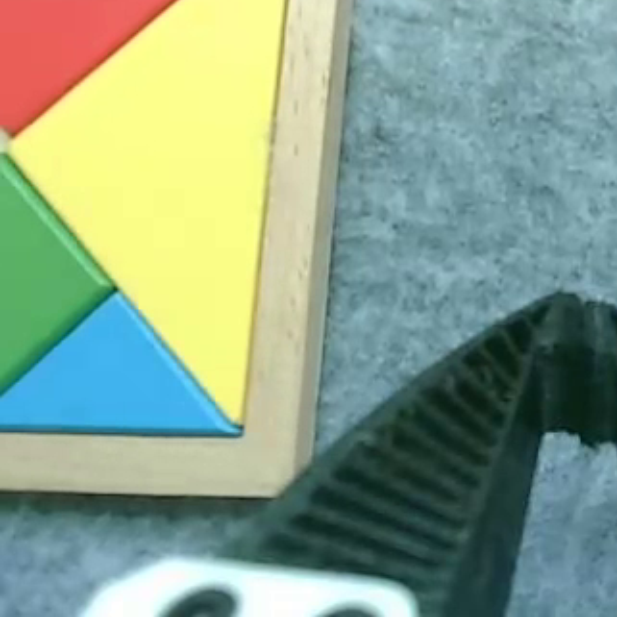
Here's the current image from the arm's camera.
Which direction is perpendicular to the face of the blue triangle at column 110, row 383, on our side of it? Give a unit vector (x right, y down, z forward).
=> x=-0.37, y=-0.03, z=-0.93
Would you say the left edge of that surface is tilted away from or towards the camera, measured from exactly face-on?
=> Away
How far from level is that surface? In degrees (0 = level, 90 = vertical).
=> 1 degree
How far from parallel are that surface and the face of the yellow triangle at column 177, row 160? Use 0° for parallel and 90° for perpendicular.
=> 1 degree
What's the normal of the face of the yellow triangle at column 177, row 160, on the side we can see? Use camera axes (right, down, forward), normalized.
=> x=-0.36, y=-0.04, z=-0.93
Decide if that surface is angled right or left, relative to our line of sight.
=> Left
